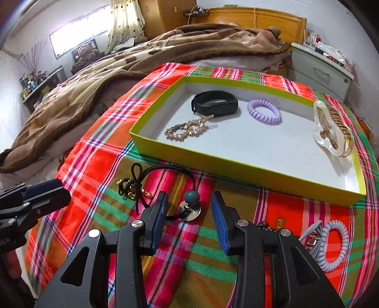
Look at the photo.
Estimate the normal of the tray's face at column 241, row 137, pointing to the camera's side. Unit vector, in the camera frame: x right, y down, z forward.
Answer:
x=-0.11, y=-0.59, z=-0.80
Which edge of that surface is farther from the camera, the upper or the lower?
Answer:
The upper edge.
